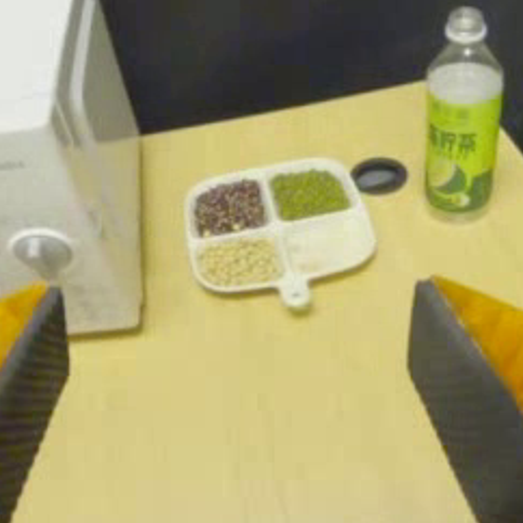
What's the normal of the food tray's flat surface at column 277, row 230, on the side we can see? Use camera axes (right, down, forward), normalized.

x=-0.14, y=-0.63, z=-0.76

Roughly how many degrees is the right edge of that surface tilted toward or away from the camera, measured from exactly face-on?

10° toward

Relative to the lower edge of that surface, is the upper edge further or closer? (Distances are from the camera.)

Further

